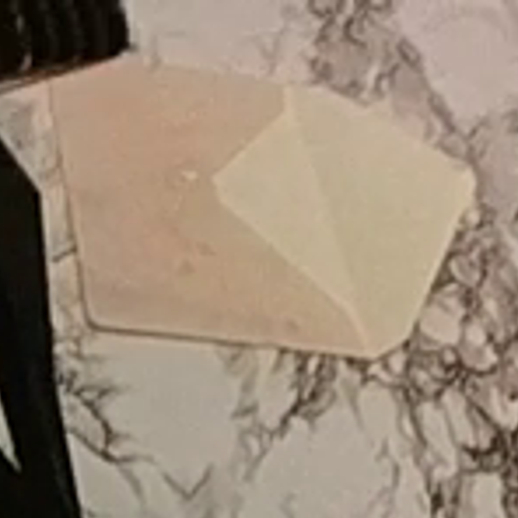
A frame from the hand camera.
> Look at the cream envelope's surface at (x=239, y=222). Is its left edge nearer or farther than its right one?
Nearer.
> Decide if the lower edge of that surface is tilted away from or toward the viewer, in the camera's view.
Toward the viewer.
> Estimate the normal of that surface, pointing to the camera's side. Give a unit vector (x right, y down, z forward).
(0.35, -0.66, -0.67)
